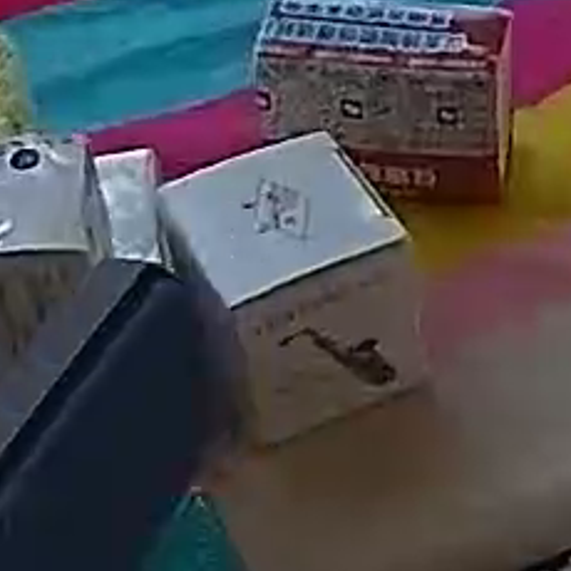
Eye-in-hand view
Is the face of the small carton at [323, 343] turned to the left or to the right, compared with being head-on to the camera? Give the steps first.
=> Normal (right, down, forward): [0.40, 0.57, -0.72]
Result: Right
